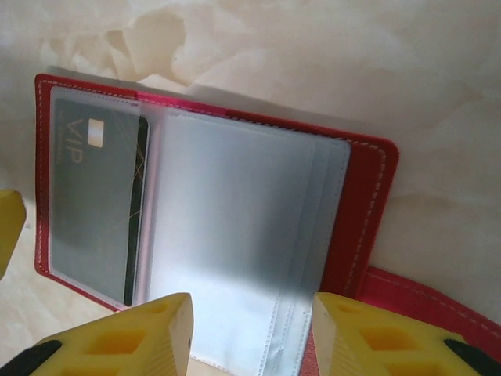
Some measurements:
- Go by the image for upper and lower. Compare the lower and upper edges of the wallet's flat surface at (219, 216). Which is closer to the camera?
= Upper.
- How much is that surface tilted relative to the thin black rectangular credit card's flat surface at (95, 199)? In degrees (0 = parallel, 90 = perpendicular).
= 4°.
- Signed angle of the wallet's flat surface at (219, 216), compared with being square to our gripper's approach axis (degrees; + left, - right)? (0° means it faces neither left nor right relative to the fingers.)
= 21
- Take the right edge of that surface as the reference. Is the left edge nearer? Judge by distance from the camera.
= No.
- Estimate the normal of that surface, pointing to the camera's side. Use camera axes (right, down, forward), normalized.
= x=-0.35, y=0.20, z=-0.92
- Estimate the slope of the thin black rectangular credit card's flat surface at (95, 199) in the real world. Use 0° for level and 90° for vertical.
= 2°.
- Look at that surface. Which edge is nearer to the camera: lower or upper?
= Upper.
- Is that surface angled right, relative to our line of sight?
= No.
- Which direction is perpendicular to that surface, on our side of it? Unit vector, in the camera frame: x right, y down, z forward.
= x=-0.40, y=0.14, z=-0.91
